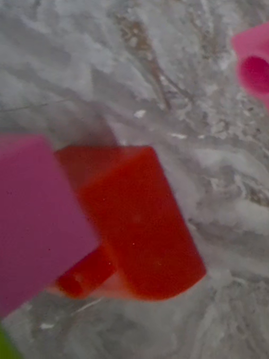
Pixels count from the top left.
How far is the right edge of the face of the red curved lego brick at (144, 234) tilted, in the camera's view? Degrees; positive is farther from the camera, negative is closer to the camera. 38
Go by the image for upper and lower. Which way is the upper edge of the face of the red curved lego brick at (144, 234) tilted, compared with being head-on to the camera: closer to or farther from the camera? closer
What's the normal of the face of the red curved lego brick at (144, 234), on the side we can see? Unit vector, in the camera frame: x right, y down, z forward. x=0.59, y=0.10, z=-0.80
